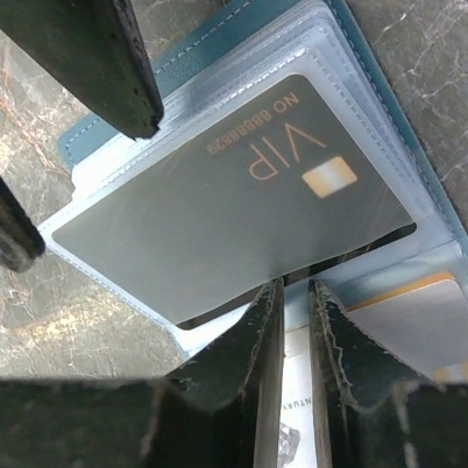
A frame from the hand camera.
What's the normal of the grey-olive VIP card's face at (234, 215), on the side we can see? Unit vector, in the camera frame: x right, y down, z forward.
x=-0.13, y=0.69, z=-0.71
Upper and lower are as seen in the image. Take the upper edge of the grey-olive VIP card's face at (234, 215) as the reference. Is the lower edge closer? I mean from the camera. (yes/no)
No.
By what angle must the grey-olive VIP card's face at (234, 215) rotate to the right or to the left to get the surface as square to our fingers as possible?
Turn it 2° right.
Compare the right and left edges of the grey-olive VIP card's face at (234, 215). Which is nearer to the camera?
Right.
